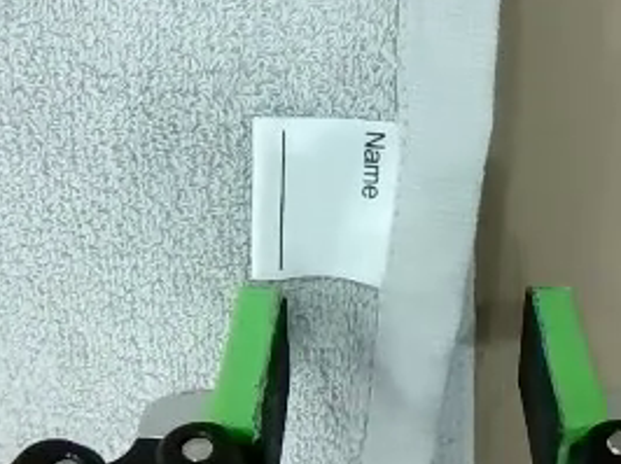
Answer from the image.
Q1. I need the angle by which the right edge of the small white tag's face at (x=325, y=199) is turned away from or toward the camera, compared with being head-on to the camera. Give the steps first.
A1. Normal (right, down, forward): [-0.15, 0.33, -0.93]
Result: 8 deg toward

